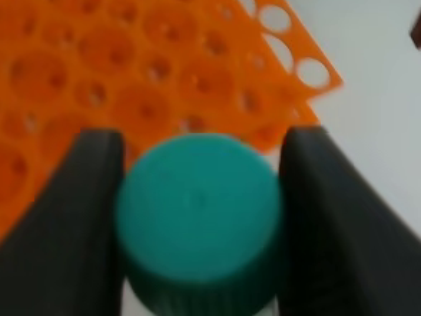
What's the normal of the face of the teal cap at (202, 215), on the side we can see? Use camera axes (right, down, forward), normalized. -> [0.07, -0.53, -0.85]
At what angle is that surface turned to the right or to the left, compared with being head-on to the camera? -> to the right by 4 deg
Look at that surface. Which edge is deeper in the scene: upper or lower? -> the upper edge
